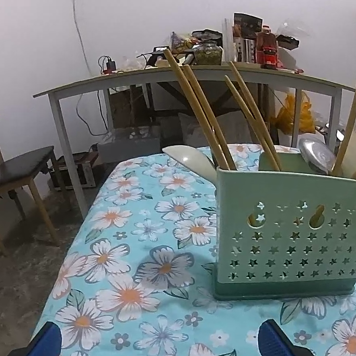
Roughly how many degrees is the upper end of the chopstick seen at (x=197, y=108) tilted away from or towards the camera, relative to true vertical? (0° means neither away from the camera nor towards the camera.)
Towards by 3°.

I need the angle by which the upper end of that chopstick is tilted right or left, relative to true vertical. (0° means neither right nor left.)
Left by 23°.

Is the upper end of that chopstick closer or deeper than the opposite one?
Closer.

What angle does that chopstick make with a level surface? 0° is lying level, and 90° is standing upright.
67°.

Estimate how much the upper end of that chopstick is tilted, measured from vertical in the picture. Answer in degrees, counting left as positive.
27

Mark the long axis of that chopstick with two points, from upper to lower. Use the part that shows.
(x=164, y=50) and (x=225, y=170)

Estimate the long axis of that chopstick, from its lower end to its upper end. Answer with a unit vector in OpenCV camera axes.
x=-0.43, y=-0.81, z=-0.40

